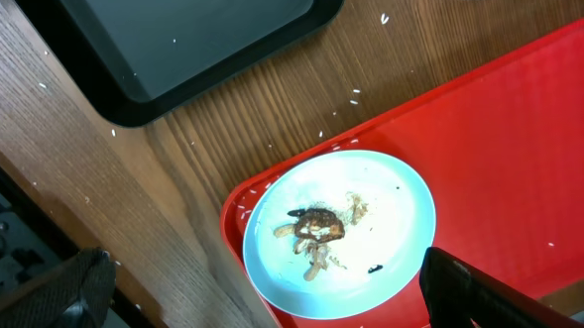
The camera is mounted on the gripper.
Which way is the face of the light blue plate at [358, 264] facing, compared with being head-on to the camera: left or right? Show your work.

Normal (right, down, forward): x=0.17, y=0.38, z=-0.91
Result: Right

